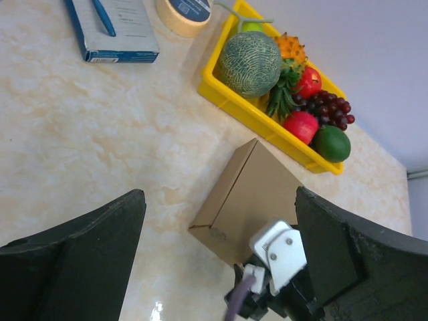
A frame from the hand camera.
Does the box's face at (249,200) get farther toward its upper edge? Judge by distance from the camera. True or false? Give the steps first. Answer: Normal (right, down, forward): (0.52, -0.29, -0.81)
Result: True
